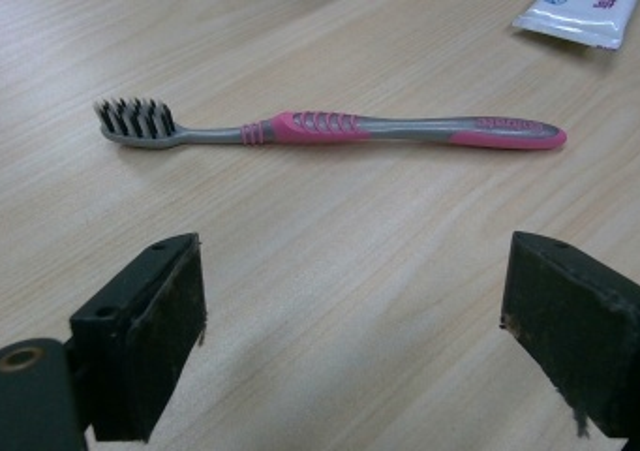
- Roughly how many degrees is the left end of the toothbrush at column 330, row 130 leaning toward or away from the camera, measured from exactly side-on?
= 0°
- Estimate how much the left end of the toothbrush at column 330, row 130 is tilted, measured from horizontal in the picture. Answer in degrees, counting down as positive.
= 0
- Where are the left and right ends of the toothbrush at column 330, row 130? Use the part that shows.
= column 97, row 132 and column 567, row 131
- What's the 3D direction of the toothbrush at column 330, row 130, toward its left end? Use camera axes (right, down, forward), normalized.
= [-1.00, 0.00, 0.02]
